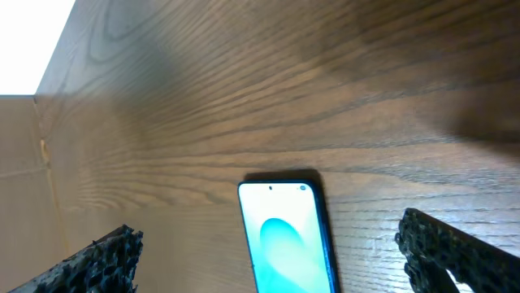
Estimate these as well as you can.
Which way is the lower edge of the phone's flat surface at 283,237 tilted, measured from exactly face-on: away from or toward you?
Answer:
Away
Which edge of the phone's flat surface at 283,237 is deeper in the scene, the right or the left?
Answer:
Left
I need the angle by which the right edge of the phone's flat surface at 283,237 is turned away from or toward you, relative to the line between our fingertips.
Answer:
Toward by 42 degrees
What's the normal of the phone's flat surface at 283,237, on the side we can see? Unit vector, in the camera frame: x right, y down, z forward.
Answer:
(-0.67, 0.15, -0.73)
